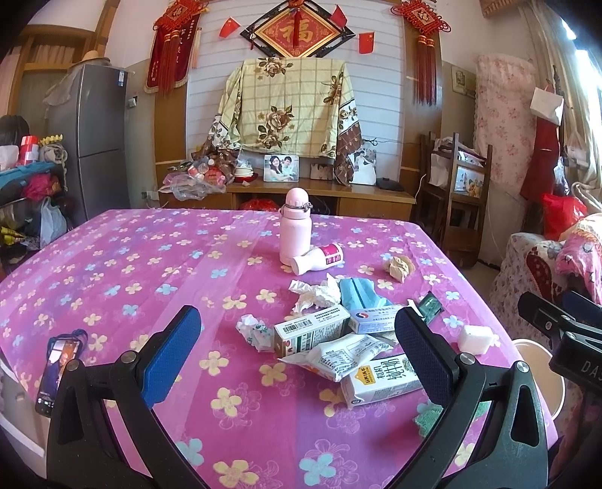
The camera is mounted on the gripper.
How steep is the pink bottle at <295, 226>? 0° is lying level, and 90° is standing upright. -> 84°
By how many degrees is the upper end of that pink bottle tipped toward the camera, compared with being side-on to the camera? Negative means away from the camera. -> 15
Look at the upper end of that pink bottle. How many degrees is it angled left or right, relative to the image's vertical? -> right by 4°
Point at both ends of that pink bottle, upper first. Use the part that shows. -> <298, 187> and <293, 265>
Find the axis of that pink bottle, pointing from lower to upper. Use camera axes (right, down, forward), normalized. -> (0.07, -0.94, -0.33)
